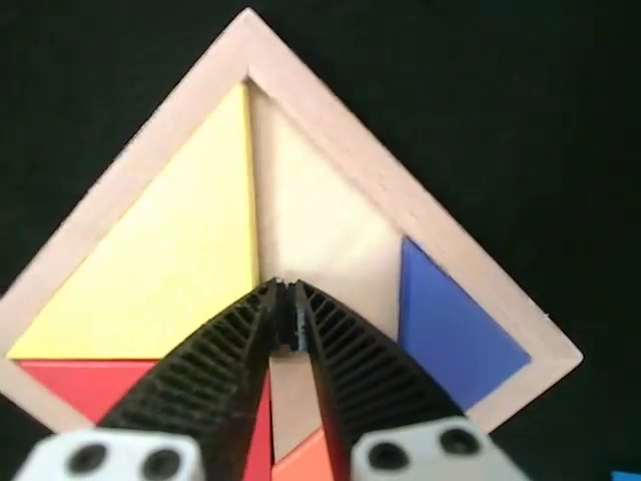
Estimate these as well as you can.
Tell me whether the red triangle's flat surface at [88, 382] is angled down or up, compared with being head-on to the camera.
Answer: down
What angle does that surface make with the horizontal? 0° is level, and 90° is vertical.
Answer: 3 degrees
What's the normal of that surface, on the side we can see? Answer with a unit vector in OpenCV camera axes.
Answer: (-0.04, 0.26, -0.96)
